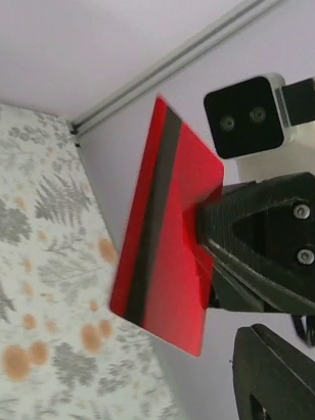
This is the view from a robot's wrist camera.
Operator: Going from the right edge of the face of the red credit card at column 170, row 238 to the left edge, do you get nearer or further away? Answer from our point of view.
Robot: Nearer
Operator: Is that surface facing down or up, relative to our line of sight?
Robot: Up
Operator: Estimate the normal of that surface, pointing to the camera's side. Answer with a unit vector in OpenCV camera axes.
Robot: x=0.81, y=-0.15, z=-0.56
